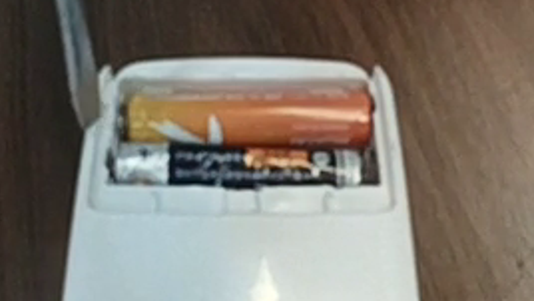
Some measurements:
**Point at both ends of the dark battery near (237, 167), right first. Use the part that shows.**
(361, 168) and (112, 165)

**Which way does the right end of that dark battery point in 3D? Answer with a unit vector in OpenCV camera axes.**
[1.00, 0.01, 0.02]

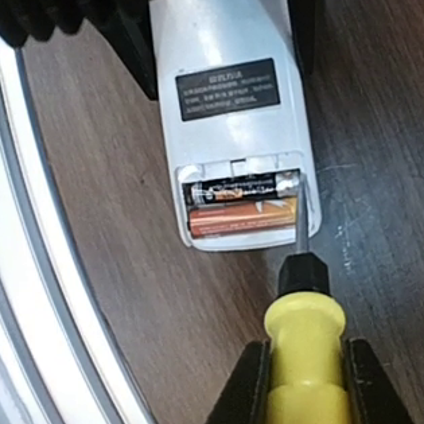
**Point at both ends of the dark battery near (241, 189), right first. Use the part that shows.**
(299, 183) and (184, 194)

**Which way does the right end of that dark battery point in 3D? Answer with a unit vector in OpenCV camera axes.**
[0.97, -0.09, -0.23]

